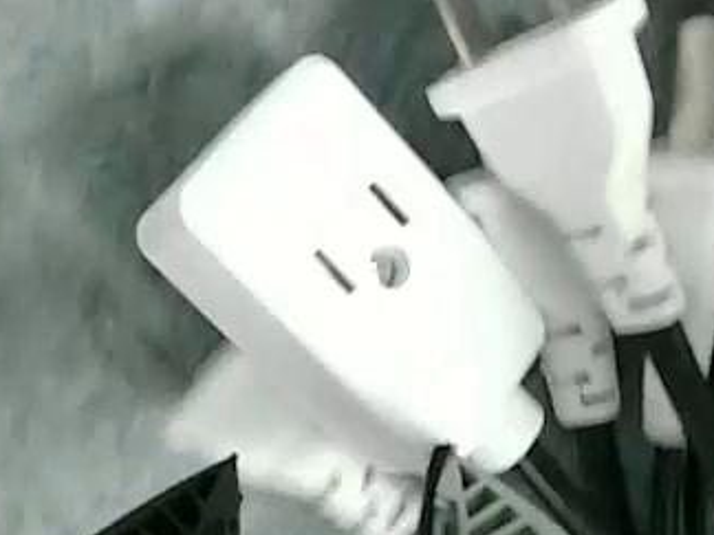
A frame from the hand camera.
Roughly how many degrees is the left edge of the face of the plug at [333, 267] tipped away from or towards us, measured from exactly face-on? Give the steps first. Normal (right, down, forward): (0.48, -0.04, -0.88)
Result: 27° towards.
